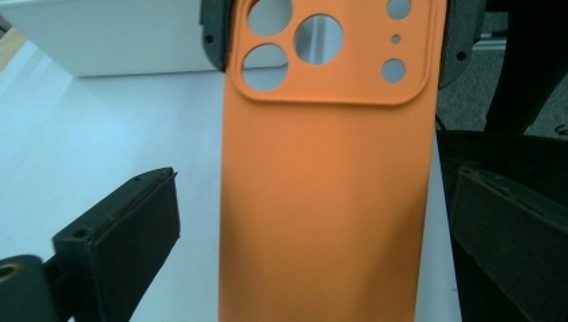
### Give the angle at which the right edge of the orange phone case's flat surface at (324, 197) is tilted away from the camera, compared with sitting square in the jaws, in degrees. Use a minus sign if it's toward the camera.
-10

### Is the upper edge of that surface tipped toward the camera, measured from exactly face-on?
yes

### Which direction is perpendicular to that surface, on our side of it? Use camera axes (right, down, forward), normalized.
x=-0.18, y=0.16, z=-0.97

